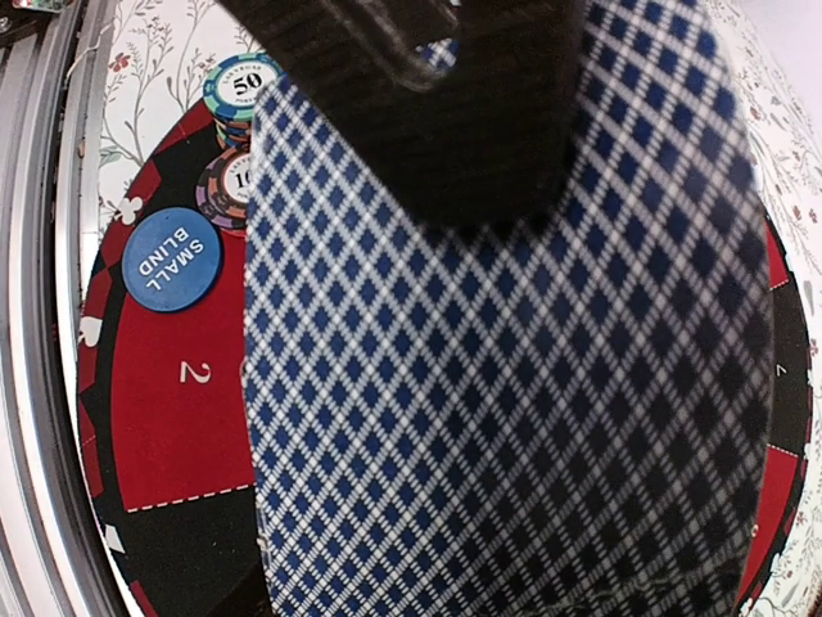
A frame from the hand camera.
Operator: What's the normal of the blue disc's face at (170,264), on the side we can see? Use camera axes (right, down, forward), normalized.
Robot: [0.21, -0.20, -0.96]
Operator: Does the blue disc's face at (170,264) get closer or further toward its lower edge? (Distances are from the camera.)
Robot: Closer.
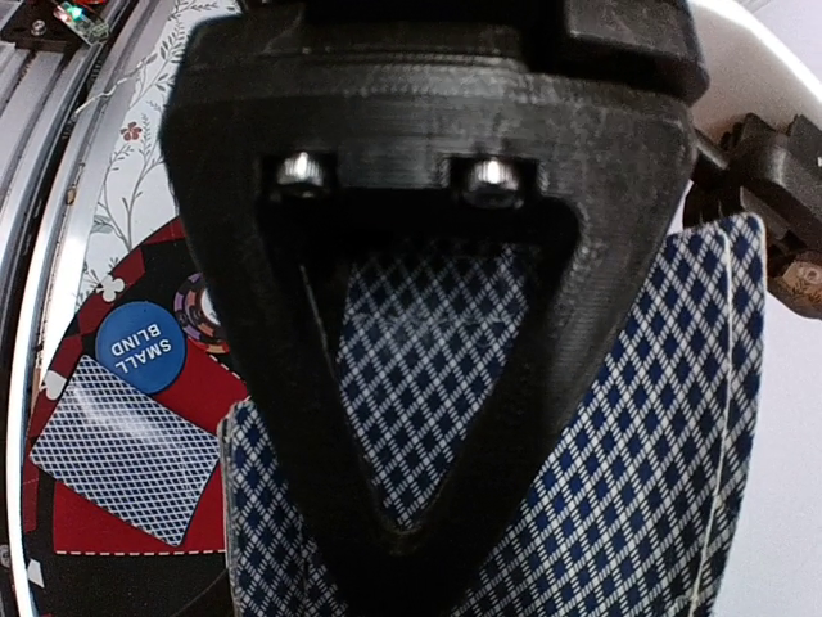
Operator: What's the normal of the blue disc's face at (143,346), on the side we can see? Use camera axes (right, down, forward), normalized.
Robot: [0.55, -0.30, -0.78]
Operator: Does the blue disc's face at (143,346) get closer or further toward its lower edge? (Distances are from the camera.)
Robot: Closer.
